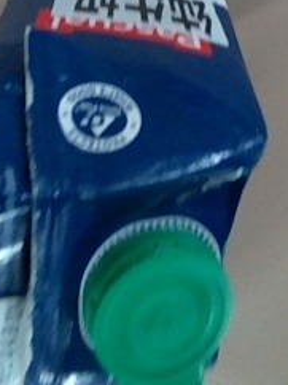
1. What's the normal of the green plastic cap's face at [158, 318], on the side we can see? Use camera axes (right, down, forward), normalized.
[0.16, 0.41, -0.90]
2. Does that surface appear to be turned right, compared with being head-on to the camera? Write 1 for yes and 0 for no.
1
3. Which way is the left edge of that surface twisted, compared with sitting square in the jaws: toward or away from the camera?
toward the camera
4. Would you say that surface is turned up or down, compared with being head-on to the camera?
down
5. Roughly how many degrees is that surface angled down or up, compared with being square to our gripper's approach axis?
down by 1 deg
